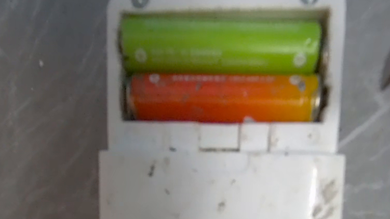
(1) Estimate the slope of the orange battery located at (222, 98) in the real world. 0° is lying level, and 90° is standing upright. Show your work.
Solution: Ends: right (320, 97); left (125, 100)
Axis, left to right (right, down, forward): (0.99, -0.02, -0.12)
Up: (-0.37, -0.24, -0.90)
Result: 15°
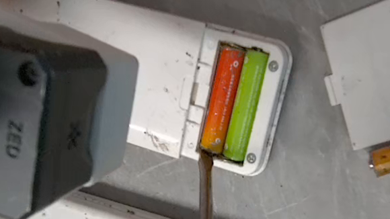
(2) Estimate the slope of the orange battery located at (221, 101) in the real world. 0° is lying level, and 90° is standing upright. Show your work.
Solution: Ends: upper (233, 45); lower (209, 155)
Axis, lower to upper (right, down, forward): (0.22, -0.97, -0.06)
Up: (-0.31, -0.02, -0.95)
Result: 0°
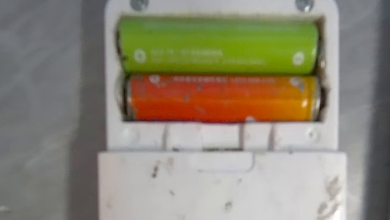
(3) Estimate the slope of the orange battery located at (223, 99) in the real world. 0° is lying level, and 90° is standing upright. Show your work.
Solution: Ends: right (320, 100); left (125, 99)
Axis, left to right (right, down, forward): (1.00, -0.01, -0.02)
Up: (0.12, -0.19, -0.97)
Result: 8°
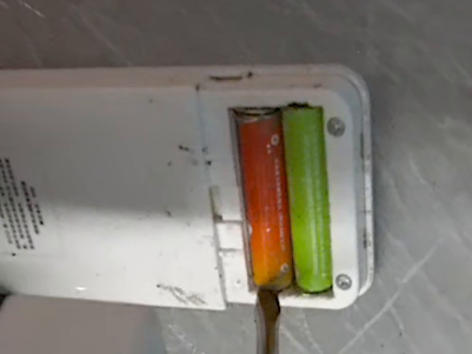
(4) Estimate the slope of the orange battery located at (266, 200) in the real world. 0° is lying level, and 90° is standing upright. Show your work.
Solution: Ends: upper (260, 108); lower (273, 289)
Axis, lower to upper (right, down, forward): (-0.08, -0.96, -0.25)
Up: (-0.35, 0.05, -0.93)
Result: 12°
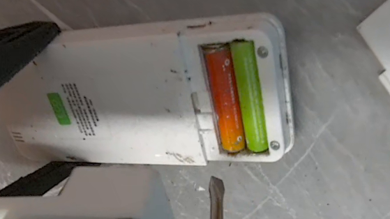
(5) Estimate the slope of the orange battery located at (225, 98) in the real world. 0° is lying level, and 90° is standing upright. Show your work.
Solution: Ends: upper (215, 42); lower (234, 153)
Axis, lower to upper (right, down, forward): (-0.20, -0.93, -0.32)
Up: (-0.41, 0.12, -0.91)
Result: 15°
